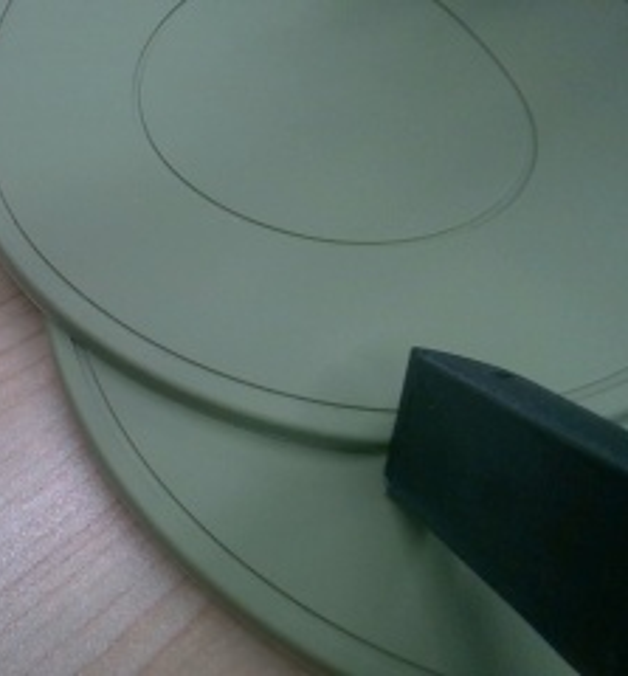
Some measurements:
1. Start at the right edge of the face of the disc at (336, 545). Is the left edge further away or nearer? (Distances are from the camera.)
Nearer.
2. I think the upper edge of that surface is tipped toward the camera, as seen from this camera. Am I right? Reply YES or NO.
NO
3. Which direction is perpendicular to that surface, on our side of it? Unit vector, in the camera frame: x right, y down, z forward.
[0.36, -0.48, -0.80]
